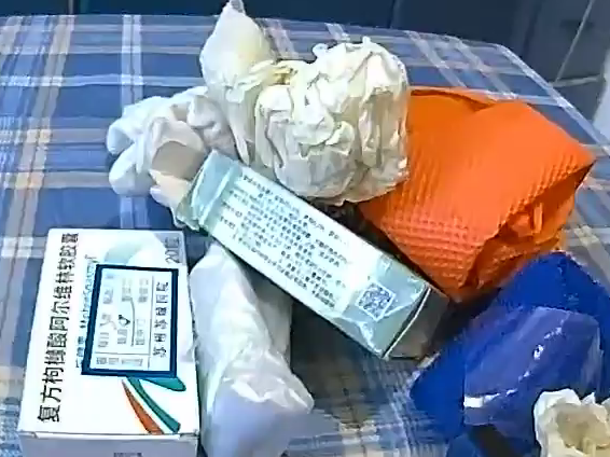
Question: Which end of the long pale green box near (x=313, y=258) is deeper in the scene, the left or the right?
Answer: the left end

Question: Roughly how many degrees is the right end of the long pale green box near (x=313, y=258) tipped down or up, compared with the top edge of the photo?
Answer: 34 deg down

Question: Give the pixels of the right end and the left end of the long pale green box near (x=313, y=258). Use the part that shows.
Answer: (x=430, y=339) and (x=193, y=178)

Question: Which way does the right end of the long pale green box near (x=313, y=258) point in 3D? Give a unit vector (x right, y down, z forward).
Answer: [0.77, 0.50, -0.38]

